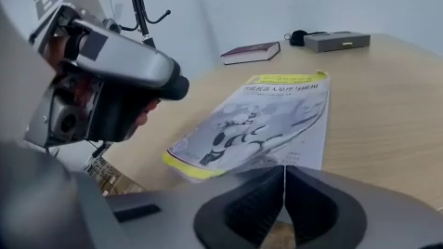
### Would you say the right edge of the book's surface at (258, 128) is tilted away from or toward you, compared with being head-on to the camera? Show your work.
Normal (right, down, forward): [-0.38, -0.74, -0.56]
Result: toward

